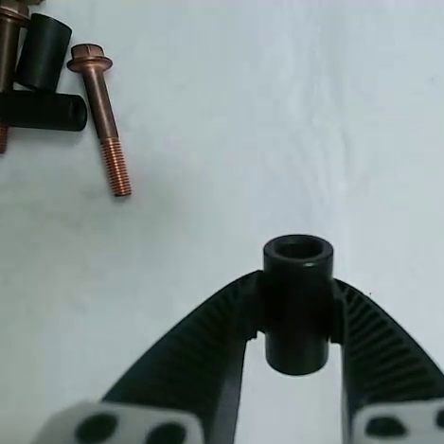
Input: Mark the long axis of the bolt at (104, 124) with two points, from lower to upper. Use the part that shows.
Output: (122, 196) and (85, 44)
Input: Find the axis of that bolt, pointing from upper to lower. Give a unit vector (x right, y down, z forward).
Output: x=0.21, y=0.98, z=0.06
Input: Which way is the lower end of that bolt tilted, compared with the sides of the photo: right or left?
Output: right
